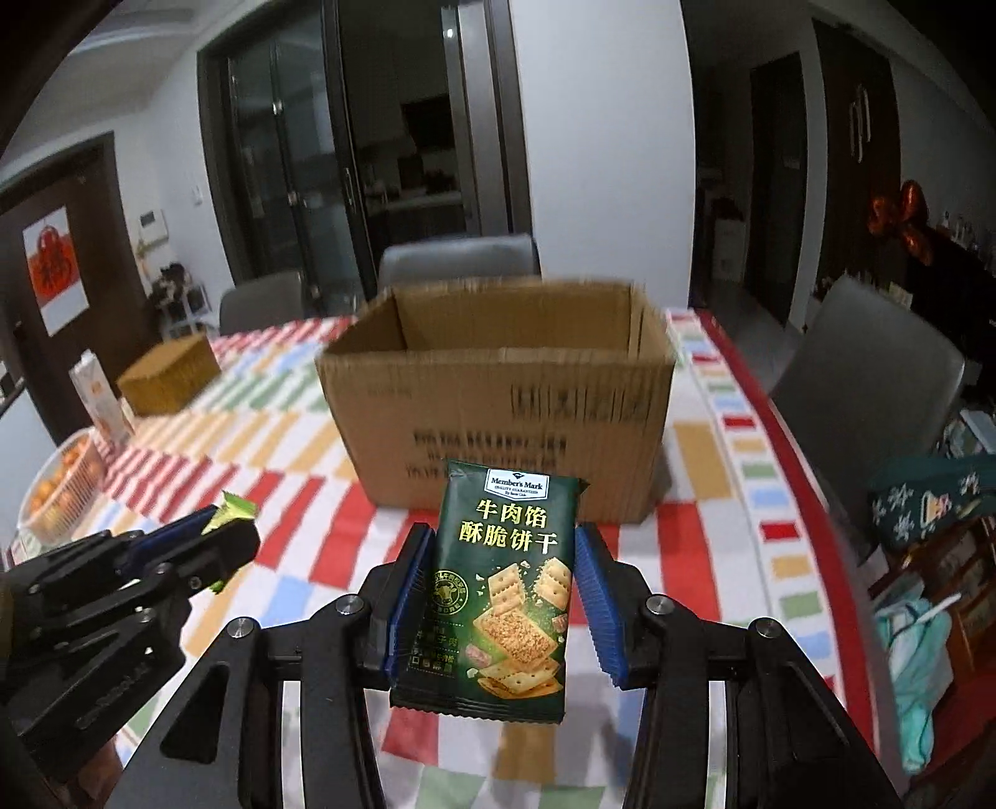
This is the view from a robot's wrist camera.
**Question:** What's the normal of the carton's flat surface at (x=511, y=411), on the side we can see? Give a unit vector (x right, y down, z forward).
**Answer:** x=-0.18, y=0.59, z=-0.79

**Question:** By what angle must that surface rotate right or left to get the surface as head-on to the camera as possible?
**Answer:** Turn it 11 degrees right

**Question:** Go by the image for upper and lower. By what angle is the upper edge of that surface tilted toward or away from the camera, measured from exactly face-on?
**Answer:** 38 degrees toward

